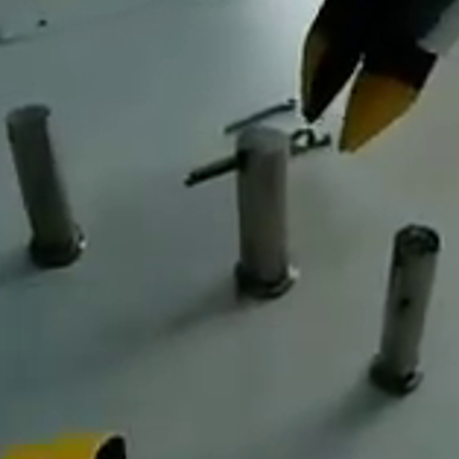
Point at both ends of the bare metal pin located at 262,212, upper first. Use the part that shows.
261,127 and 265,297
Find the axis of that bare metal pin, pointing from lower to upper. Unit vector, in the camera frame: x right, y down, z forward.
x=-0.05, y=-0.78, z=-0.63
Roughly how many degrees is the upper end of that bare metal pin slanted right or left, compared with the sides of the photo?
1° left
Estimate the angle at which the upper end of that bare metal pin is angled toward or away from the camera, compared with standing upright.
0°
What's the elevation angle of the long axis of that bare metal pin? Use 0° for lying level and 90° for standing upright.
90°
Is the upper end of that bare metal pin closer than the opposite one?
yep
